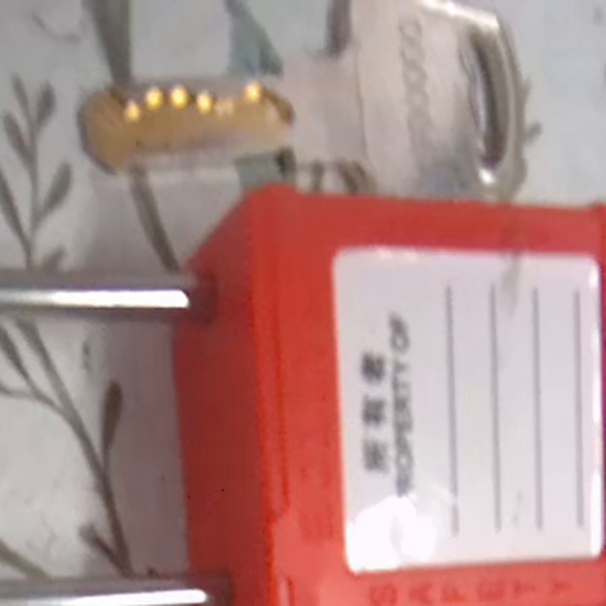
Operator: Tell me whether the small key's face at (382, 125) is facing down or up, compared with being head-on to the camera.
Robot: Up.
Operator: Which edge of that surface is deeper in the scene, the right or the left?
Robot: Right.
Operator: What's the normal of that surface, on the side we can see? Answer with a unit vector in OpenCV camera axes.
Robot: (0.47, -0.38, -0.80)
